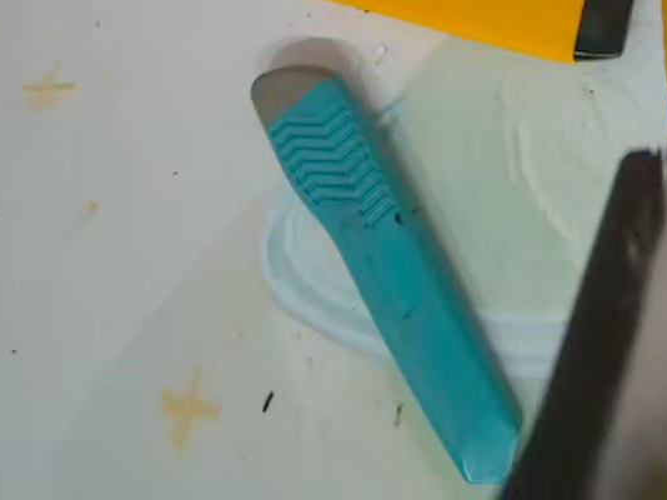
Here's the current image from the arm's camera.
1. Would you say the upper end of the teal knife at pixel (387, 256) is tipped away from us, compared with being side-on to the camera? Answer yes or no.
Yes.
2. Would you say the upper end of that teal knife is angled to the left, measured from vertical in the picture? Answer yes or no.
Yes.
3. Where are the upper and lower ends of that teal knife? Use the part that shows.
(283, 60) and (504, 477)
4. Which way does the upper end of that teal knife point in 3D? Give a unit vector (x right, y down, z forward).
x=-0.53, y=-0.82, z=0.21
